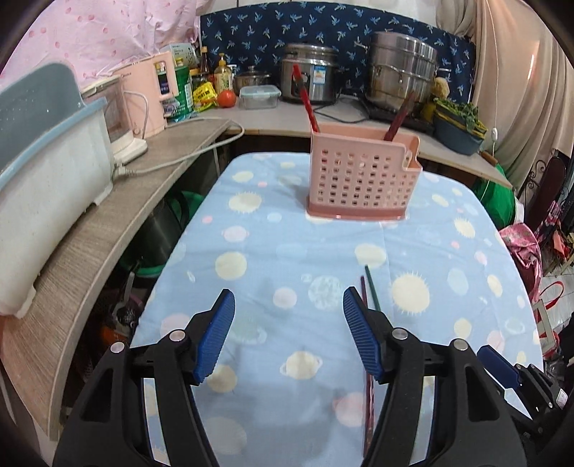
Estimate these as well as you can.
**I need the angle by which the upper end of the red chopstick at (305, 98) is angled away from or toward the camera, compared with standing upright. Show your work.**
Ends: upper (293, 64); lower (316, 133)
Axis, lower to upper (right, down, forward): (-0.32, -0.79, -0.52)
Up: (0.00, -0.69, -0.73)
Result: Away by 11 degrees.

